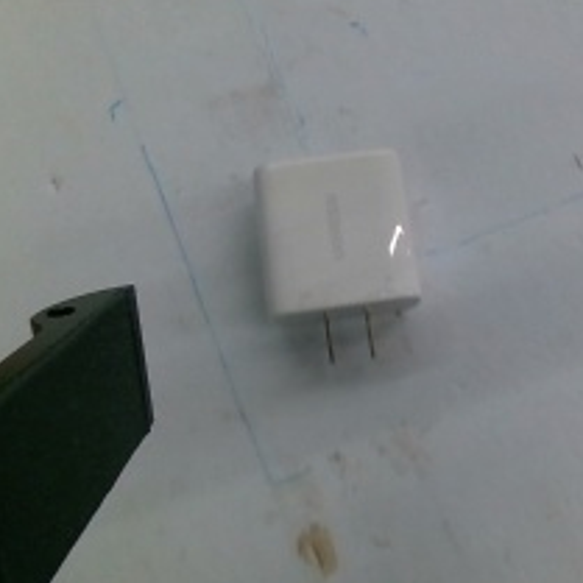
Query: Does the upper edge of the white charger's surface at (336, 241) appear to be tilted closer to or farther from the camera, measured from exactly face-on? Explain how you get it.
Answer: Normal (right, down, forward): x=-0.12, y=-0.21, z=-0.97
Result: farther from the camera
